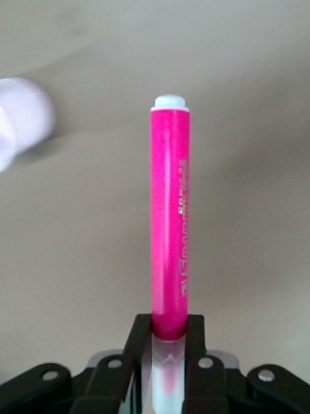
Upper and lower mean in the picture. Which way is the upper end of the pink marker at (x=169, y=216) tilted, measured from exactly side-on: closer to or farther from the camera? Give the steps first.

Ends: upper (x=170, y=95); lower (x=168, y=340)
Axis, lower to upper (right, down, forward): (0.00, -0.99, -0.15)
Result: closer to the camera

